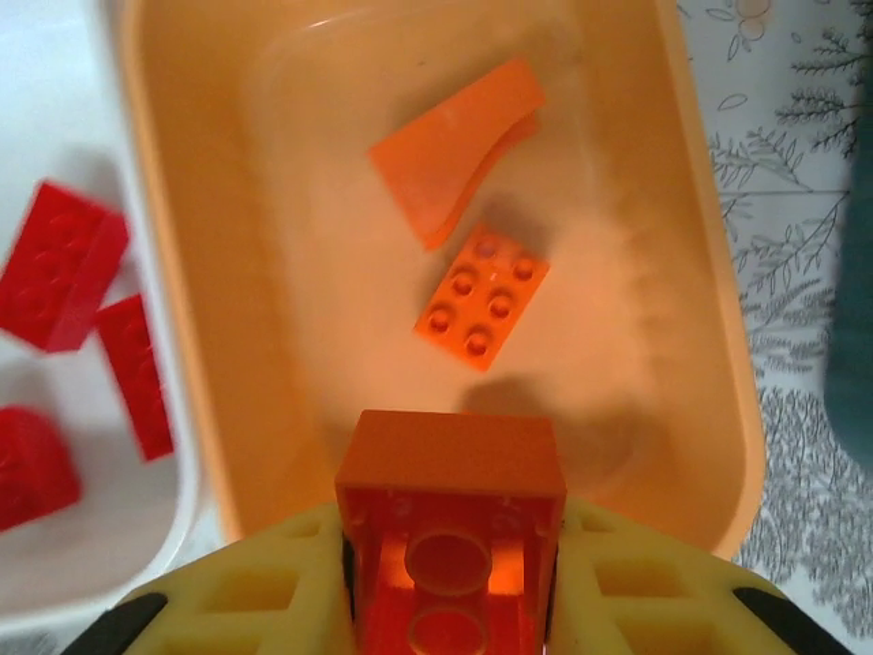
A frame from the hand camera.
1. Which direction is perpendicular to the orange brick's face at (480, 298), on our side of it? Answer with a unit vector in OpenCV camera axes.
[-0.06, 0.03, -1.00]
